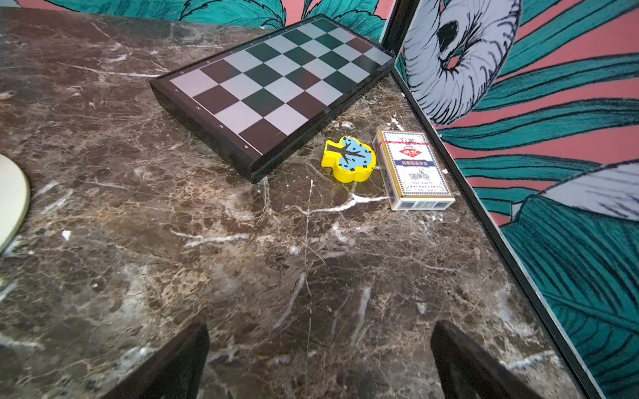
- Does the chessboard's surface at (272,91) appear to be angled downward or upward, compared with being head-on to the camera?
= Upward.
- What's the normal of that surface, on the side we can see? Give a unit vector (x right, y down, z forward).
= x=0.18, y=-0.53, z=-0.83
